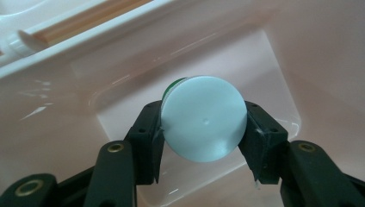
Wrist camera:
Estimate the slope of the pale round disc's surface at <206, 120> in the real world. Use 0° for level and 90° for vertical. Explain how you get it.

Normal (right, down, forward): [0.07, 0.08, -0.99]
Up: [0.11, 0.11, -0.99]
Result: 3°

